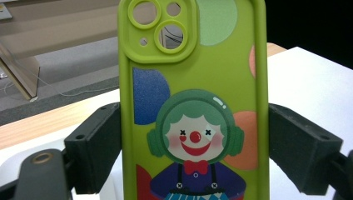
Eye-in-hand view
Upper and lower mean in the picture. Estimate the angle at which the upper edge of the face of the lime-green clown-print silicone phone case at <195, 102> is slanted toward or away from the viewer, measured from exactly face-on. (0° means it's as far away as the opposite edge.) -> 1 degree toward the viewer
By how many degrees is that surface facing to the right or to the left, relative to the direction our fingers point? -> 3 degrees to the left
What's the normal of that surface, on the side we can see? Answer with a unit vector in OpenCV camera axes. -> x=-0.05, y=0.01, z=-1.00
